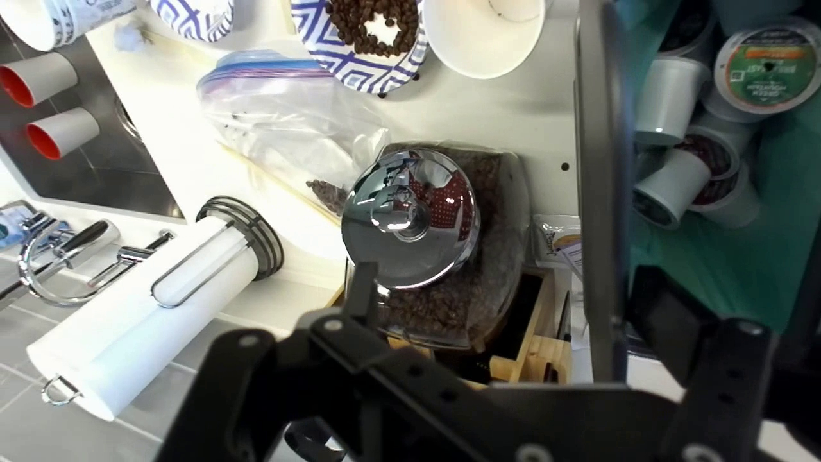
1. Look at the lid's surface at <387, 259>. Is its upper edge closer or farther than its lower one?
farther
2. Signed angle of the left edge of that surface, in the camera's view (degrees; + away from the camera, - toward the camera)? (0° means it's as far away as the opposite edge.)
21
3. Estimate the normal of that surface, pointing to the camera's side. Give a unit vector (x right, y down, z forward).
(-0.31, -0.21, -0.93)
